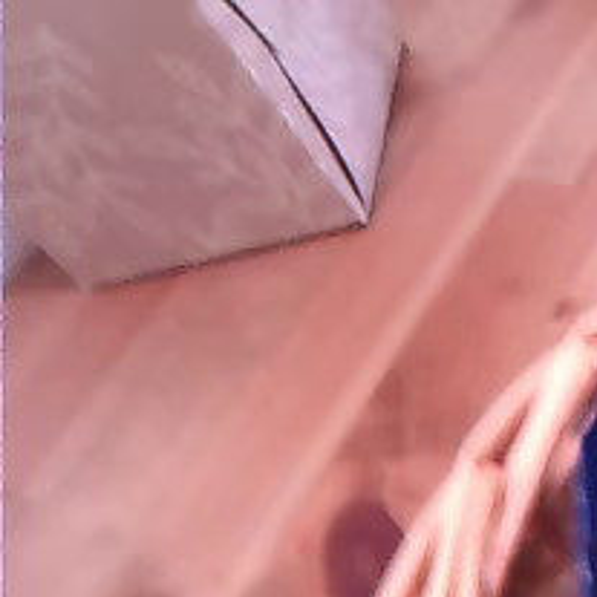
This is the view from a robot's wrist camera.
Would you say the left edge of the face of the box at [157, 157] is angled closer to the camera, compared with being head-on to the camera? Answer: Nope
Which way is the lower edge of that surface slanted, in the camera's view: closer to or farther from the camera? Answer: Farther from the camera
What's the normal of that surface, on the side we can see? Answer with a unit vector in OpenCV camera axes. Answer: x=-0.20, y=0.72, z=-0.66
